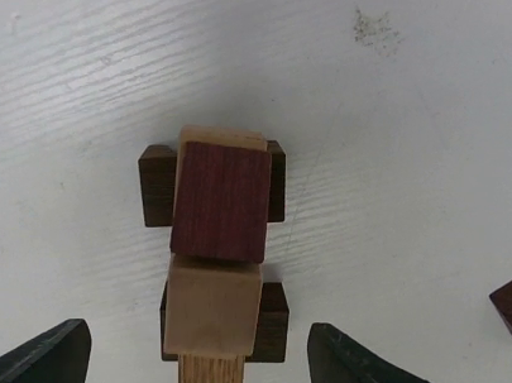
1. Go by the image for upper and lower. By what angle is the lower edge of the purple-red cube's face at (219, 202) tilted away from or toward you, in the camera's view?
27° toward
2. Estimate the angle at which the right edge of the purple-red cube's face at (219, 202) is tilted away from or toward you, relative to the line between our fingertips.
5° away
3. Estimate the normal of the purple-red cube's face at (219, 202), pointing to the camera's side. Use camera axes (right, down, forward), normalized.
(0.16, -0.48, -0.86)
